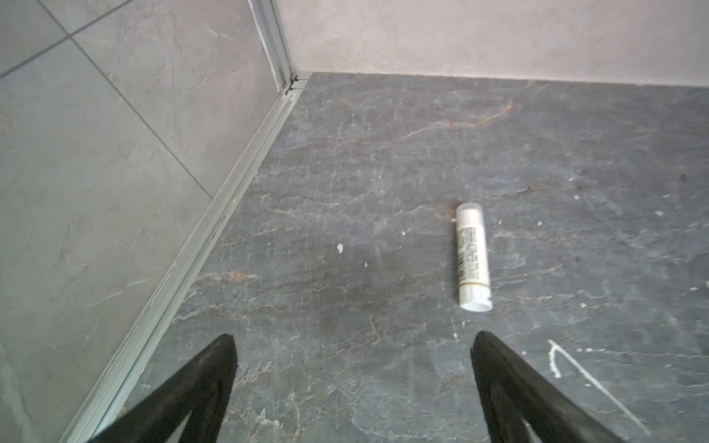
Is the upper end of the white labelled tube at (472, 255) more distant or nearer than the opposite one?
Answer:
more distant
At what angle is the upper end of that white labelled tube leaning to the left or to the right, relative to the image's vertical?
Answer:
4° left
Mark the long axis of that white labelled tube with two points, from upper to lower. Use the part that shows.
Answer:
(468, 201) and (475, 312)
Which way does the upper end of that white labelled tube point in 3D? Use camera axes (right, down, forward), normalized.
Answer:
[0.18, -0.85, 0.49]
